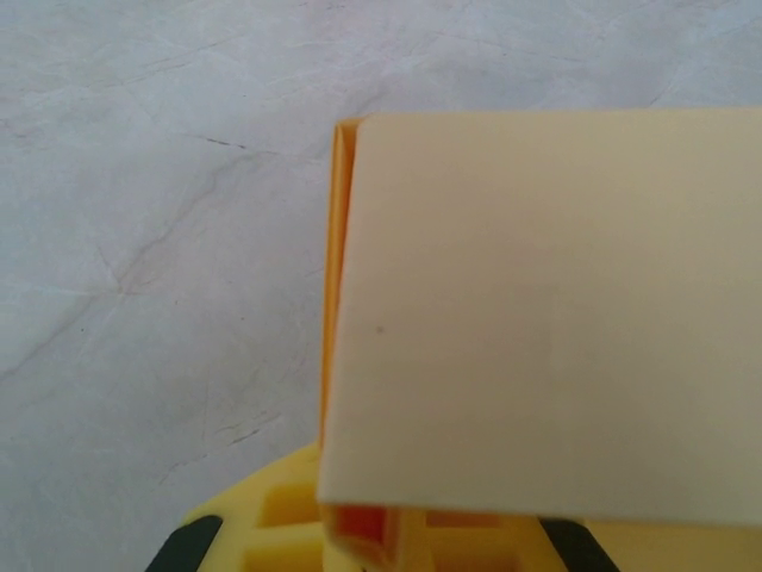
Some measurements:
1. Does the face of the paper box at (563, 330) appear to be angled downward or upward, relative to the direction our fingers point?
Up.
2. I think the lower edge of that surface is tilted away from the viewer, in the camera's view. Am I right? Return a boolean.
False
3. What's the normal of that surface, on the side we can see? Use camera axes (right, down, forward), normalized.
(-0.09, -0.29, -0.95)
